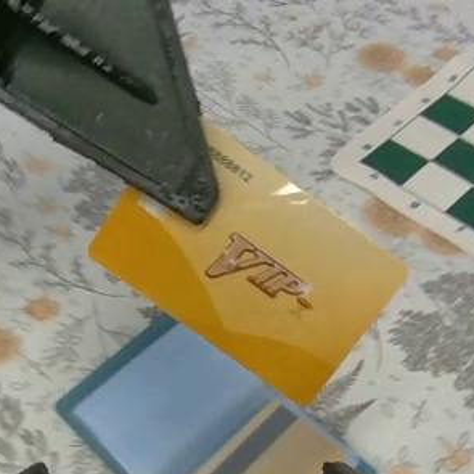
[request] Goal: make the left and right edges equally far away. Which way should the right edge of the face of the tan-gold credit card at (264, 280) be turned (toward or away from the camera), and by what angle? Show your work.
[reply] Normal (right, down, forward): [0.03, -0.09, -1.00]
Result: Turn it toward the camera by 4 deg.
